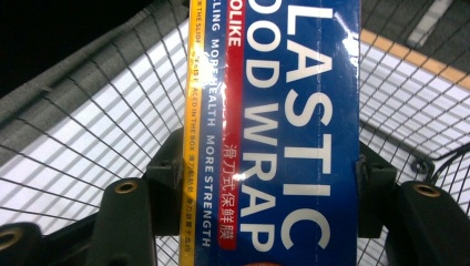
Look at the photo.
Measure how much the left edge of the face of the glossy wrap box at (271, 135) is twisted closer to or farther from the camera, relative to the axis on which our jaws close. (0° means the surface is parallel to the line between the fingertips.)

Farther from the camera by 1°.

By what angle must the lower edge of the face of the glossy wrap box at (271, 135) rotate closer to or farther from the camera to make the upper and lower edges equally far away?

0°.

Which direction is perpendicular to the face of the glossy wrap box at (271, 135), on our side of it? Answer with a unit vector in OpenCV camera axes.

[-0.02, -0.02, -1.00]

